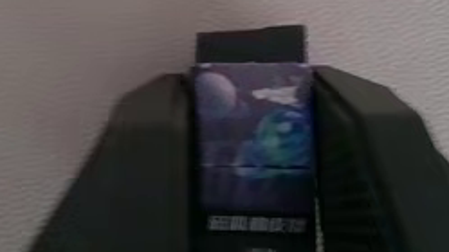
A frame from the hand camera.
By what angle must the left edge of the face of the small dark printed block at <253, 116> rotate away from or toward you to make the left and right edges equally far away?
turn it 1° toward me
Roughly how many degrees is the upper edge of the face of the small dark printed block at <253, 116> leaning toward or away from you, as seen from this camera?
7° away
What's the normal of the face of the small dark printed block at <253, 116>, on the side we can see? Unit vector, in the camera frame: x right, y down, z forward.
x=-0.05, y=-0.11, z=-0.99
